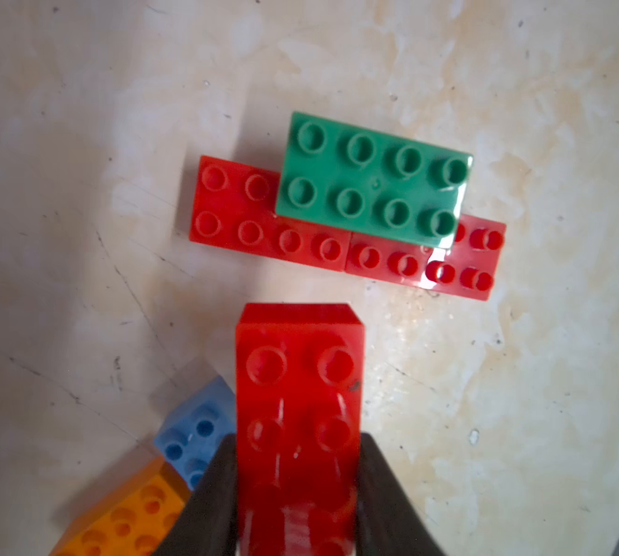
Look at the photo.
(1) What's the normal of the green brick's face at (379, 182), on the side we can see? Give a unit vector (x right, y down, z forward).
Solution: [0.11, 0.21, -0.97]
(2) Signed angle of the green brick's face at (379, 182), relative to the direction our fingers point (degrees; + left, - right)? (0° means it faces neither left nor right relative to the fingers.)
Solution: -4
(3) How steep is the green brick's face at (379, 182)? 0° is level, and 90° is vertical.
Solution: 3°.
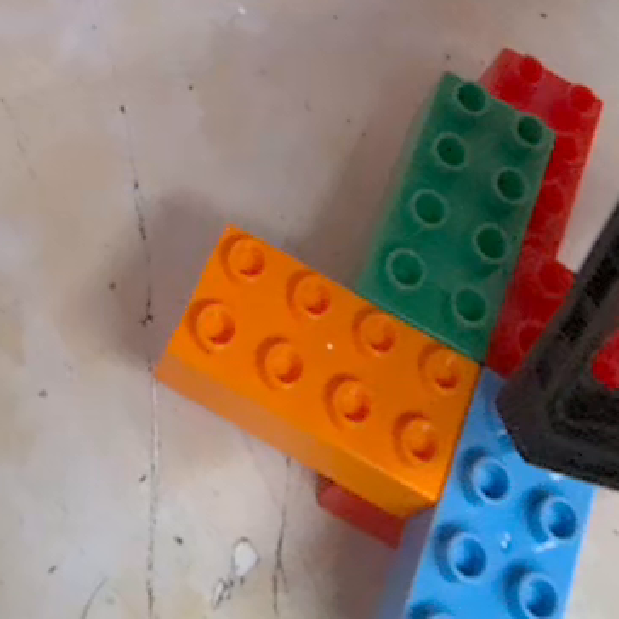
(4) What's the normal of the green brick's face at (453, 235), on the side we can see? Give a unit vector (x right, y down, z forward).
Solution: [0.22, -0.37, -0.90]
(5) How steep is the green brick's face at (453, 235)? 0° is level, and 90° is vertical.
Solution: 5°.
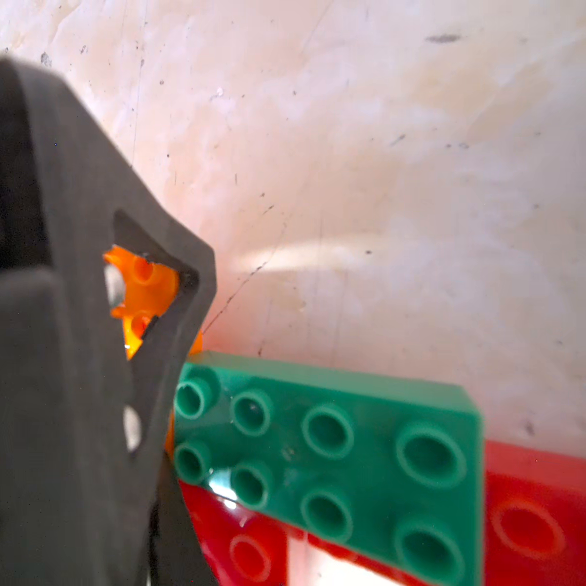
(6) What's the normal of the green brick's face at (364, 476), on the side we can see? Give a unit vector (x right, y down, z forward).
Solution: [-0.23, 0.00, -0.97]
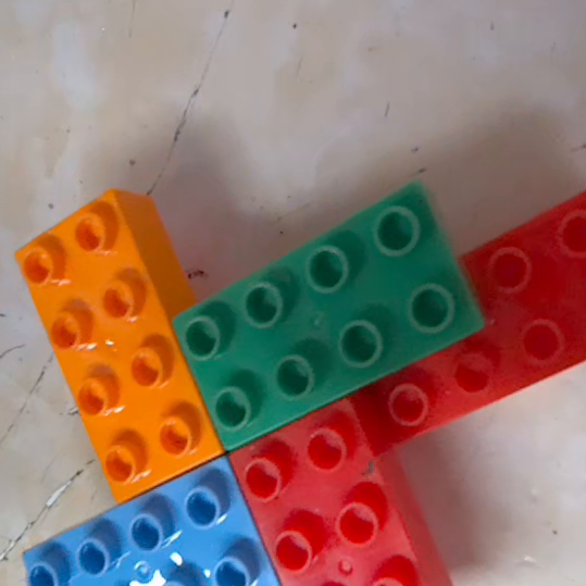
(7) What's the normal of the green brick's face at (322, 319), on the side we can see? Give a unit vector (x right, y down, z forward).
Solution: [-0.34, -0.05, -0.94]
